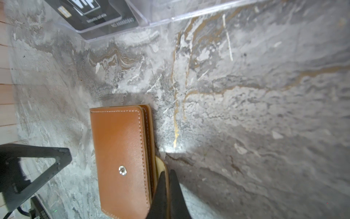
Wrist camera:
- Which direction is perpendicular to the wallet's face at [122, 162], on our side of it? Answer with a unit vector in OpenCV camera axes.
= [-0.40, 0.12, -0.91]
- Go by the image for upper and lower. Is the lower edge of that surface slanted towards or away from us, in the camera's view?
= Away
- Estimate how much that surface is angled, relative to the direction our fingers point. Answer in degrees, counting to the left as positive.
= 29
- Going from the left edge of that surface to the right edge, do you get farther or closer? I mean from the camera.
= Closer
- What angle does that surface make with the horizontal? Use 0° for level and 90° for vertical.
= 4 deg
